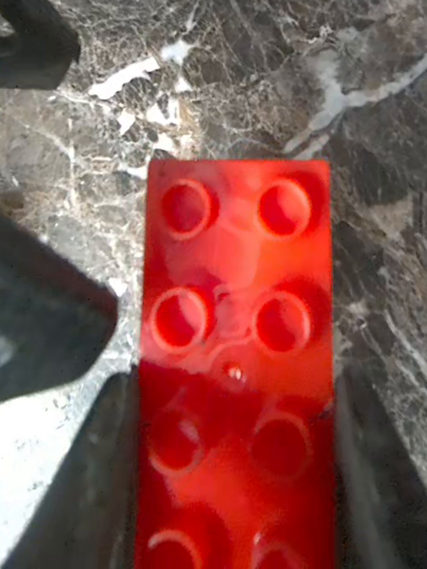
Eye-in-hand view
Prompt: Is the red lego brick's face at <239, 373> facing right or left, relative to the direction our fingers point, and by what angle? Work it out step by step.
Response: Normal (right, down, forward): (-0.09, 0.01, -1.00)
Fingers: (0.02, -0.71, 0.70)
Result: Left by 6°

